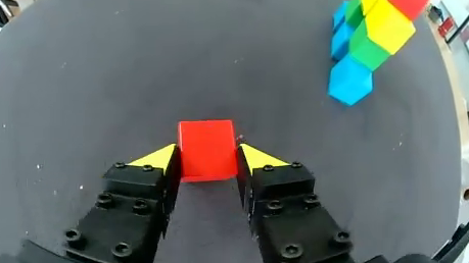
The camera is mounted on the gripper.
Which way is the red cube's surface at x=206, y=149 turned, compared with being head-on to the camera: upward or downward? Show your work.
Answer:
Normal (right, down, forward): [0.18, -0.36, -0.91]
Result: up
